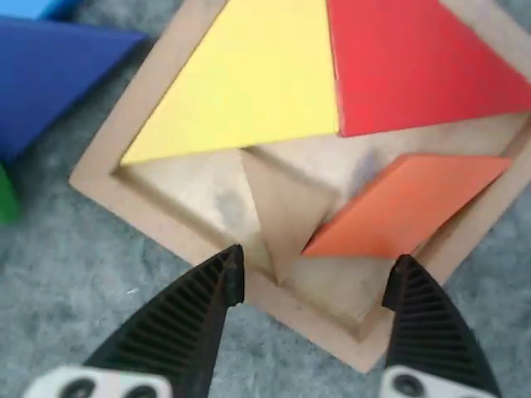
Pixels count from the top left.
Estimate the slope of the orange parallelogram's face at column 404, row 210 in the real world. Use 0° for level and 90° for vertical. 11°.
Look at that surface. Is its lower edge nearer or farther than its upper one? Farther.
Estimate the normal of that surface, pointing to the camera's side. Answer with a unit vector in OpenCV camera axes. [0.06, 0.37, -0.93]
